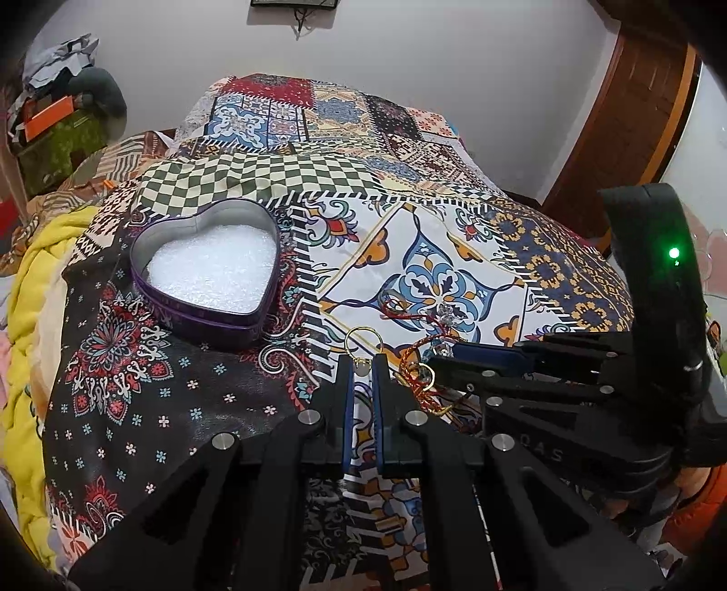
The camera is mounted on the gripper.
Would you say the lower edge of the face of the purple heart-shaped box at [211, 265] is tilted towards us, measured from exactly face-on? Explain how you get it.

Normal (right, down, forward): [0.25, -0.62, -0.74]
Result: Yep

